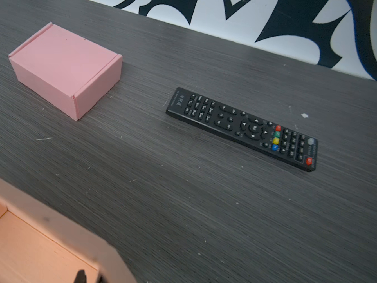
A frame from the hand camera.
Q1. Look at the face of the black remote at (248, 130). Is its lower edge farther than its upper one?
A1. no

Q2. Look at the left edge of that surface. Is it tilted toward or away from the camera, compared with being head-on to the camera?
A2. toward the camera

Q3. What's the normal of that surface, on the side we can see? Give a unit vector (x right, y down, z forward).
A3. (0.35, -0.51, -0.78)

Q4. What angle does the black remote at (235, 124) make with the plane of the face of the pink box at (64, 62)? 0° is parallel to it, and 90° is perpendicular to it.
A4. 4 deg

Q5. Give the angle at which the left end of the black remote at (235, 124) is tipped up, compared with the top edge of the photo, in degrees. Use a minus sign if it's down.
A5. 23

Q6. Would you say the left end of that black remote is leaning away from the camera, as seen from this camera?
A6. no

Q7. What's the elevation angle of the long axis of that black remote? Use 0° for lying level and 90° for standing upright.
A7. 5 deg

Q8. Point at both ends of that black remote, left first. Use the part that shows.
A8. (171, 97) and (323, 160)

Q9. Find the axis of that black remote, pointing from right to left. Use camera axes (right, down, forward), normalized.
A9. (-0.89, -0.45, -0.11)

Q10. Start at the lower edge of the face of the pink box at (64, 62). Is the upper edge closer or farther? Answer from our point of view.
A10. farther

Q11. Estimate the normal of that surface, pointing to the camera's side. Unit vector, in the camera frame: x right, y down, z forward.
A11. (0.29, -0.55, -0.78)

